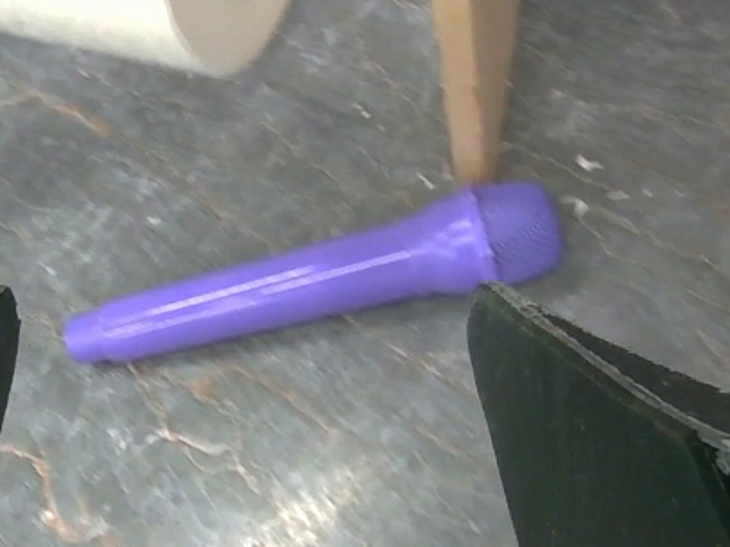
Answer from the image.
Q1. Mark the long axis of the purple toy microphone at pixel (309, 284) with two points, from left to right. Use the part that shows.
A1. (66, 346) and (558, 220)

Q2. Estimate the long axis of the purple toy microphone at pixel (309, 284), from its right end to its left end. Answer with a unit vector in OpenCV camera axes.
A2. (-0.95, 0.25, 0.16)

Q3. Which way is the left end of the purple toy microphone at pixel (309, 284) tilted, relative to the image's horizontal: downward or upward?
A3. Down.

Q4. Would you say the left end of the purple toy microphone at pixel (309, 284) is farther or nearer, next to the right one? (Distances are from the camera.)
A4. Farther.

